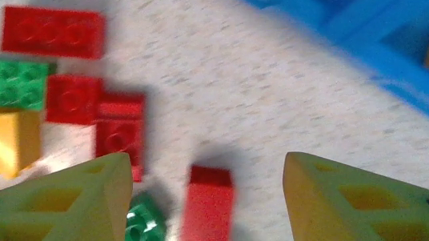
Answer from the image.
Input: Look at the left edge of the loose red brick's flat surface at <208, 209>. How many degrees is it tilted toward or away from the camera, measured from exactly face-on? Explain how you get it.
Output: Normal (right, down, forward): x=0.03, y=0.19, z=-0.98
Result: toward by 1 degree
